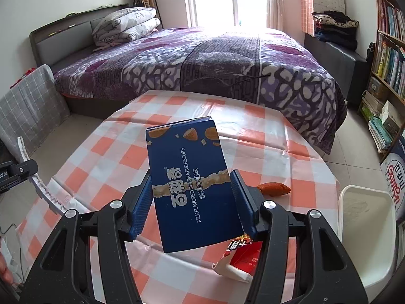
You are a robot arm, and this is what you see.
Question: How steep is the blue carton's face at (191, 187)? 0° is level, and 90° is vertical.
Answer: 20 degrees

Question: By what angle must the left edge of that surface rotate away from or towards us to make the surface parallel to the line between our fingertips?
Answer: 0 degrees

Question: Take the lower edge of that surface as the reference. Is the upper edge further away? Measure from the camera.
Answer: yes

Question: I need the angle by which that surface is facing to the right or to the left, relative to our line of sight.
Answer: 0 degrees

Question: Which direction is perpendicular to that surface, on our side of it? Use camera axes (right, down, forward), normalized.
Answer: (0.06, -0.36, -0.93)

